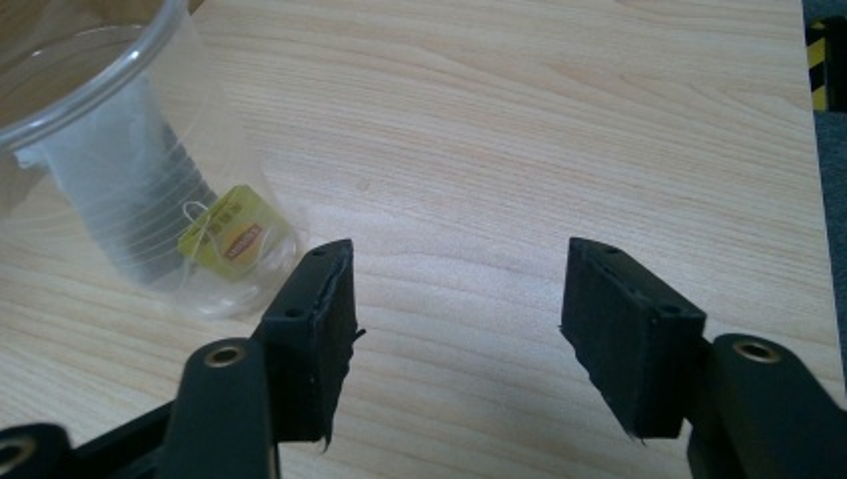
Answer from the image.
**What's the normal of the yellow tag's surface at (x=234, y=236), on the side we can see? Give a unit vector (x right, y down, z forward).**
x=0.76, y=0.42, z=-0.49

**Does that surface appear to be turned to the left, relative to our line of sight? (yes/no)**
no

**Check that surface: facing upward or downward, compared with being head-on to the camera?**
down

